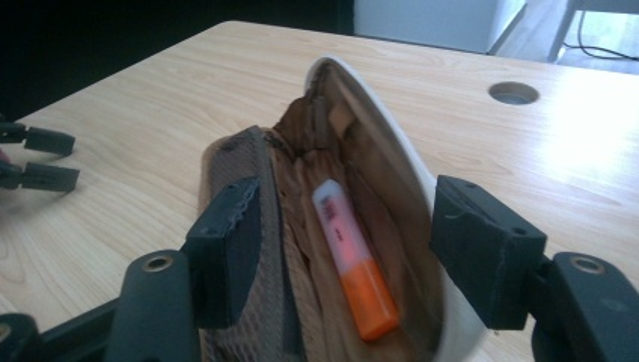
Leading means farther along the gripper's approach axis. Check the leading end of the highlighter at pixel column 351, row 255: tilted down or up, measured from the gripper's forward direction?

Up

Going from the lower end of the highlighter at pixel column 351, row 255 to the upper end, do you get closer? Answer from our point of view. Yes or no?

No

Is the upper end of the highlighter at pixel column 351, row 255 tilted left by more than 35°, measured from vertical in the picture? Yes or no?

No

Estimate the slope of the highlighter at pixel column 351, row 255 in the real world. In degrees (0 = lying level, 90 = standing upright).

3°

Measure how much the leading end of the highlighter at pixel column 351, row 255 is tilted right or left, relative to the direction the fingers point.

17° left

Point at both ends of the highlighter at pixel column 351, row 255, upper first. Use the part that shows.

column 322, row 182 and column 383, row 336

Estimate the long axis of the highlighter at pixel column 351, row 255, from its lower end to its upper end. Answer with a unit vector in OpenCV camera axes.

[-0.26, -0.68, 0.69]

